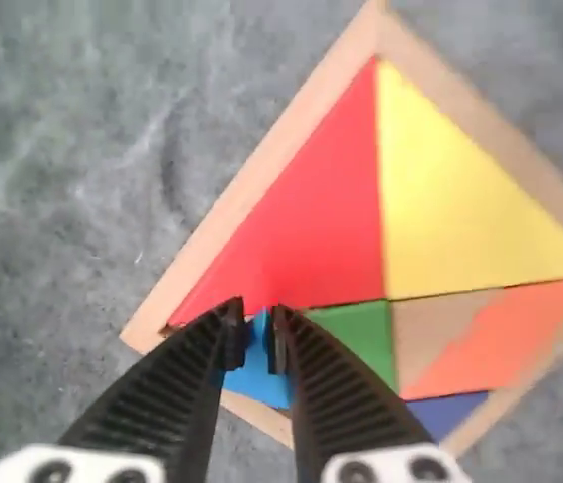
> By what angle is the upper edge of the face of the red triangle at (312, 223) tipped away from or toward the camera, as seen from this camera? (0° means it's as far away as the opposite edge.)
14° toward the camera.
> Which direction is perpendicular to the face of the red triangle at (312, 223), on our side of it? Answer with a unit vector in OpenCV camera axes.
(-0.01, 0.27, -0.96)
